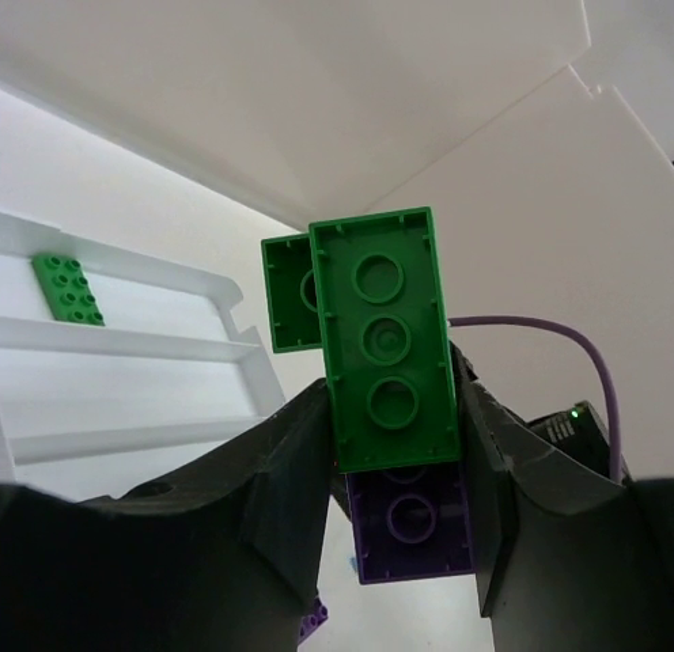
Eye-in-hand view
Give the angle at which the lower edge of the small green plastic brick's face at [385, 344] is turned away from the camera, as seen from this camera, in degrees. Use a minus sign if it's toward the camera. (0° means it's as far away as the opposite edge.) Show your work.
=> Normal (right, down, forward): (-0.19, -0.07, -0.98)
Result: -2
